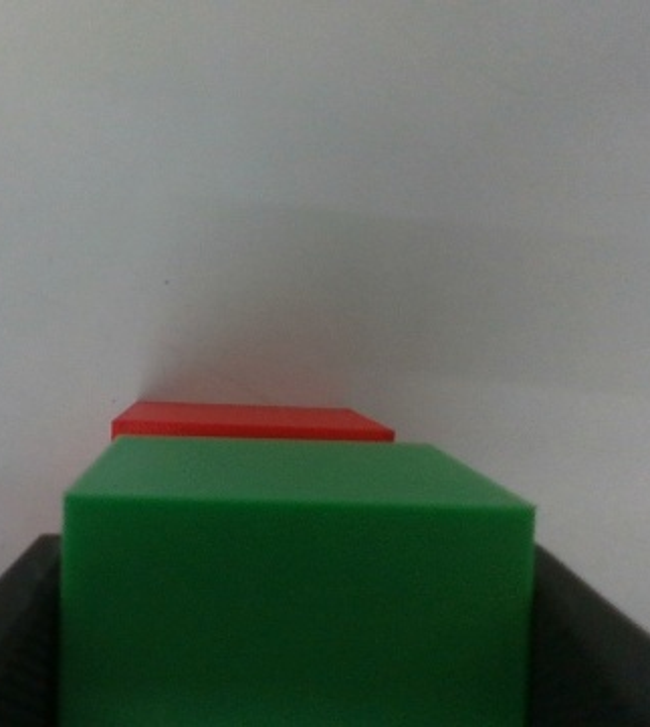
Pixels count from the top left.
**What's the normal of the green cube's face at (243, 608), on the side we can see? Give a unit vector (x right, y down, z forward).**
x=0.10, y=0.03, z=-0.99

